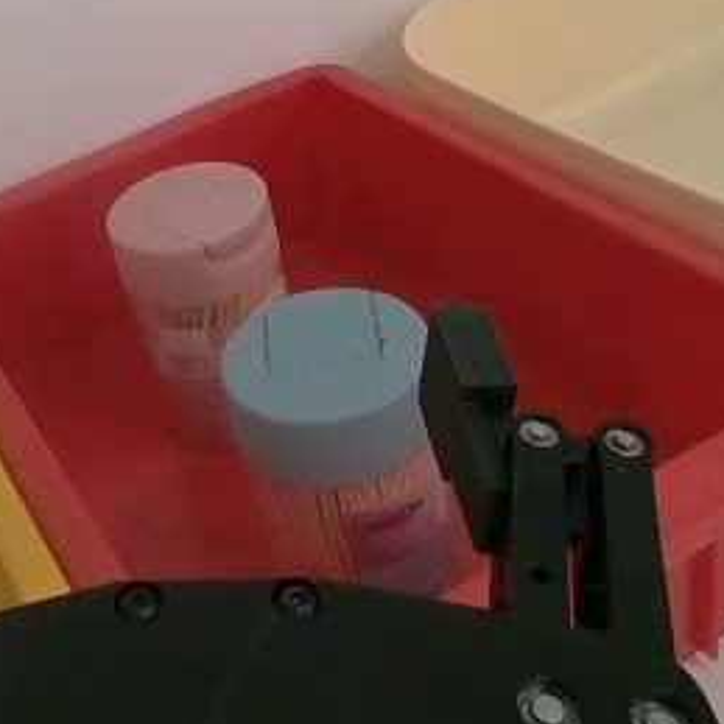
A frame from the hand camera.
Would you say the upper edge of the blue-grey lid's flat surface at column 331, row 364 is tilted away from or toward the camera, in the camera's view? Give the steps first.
Normal (right, down, forward): (-0.16, -0.73, -0.67)
Result: away
